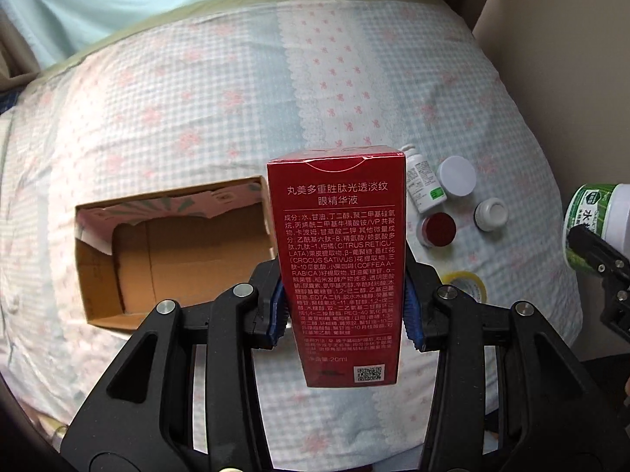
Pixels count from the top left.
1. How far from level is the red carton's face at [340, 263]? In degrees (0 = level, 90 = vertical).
27°
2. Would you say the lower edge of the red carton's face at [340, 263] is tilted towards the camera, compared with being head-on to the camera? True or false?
False
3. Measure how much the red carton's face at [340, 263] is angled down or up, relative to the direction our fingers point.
Up by 8°
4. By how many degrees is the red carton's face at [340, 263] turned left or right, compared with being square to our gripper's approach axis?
0°
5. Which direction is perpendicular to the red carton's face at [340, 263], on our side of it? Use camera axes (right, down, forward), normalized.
(-0.10, 0.35, -0.93)
